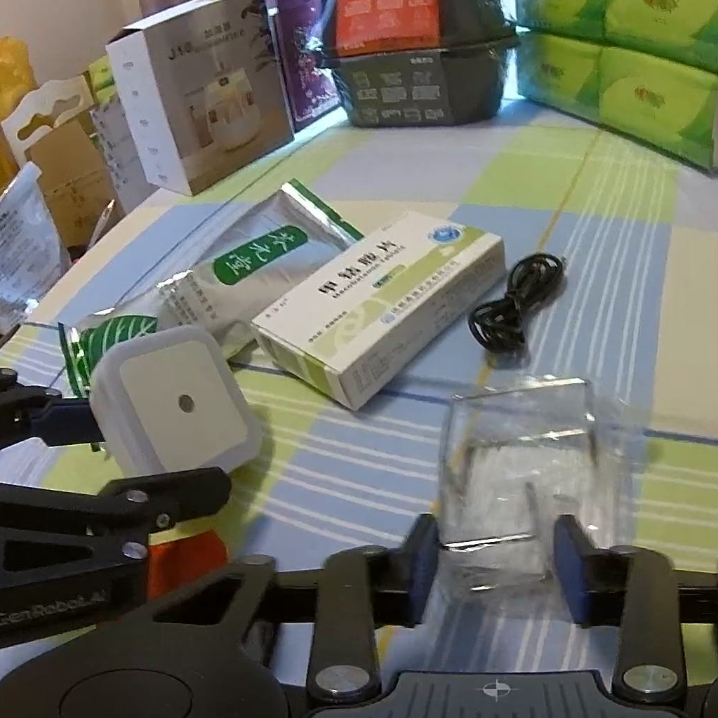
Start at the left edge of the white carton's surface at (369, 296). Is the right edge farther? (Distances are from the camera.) no
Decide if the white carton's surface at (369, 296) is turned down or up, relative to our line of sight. up
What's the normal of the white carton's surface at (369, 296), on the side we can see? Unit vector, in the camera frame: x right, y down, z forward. (-0.24, -0.71, -0.66)
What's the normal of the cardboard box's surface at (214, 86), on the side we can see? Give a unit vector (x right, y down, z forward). (0.67, 0.38, -0.63)
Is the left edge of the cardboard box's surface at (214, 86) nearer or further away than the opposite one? nearer
